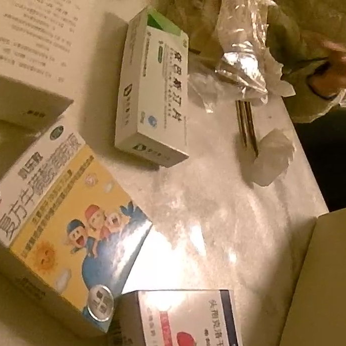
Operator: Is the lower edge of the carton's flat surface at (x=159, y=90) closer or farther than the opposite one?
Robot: Closer
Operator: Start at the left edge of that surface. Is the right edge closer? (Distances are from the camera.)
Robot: No
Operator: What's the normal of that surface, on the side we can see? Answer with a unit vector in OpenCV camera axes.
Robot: x=0.74, y=-0.35, z=-0.58
